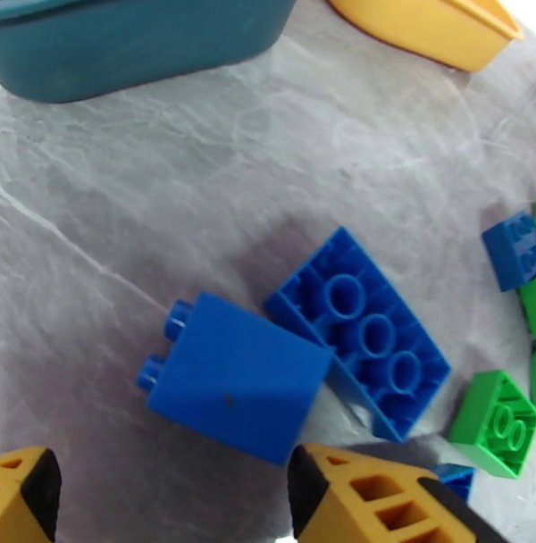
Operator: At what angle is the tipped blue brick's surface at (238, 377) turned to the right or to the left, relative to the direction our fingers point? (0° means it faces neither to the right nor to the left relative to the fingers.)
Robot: 0°
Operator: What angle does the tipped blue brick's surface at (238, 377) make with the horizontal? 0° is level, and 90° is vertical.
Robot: 1°
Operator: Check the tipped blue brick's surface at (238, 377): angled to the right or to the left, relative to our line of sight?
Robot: Right
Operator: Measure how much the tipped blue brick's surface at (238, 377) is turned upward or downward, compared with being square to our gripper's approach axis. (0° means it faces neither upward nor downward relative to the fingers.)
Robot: Up by 41°
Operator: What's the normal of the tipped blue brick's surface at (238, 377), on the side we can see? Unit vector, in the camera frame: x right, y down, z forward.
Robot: x=0.24, y=-0.26, z=-0.94
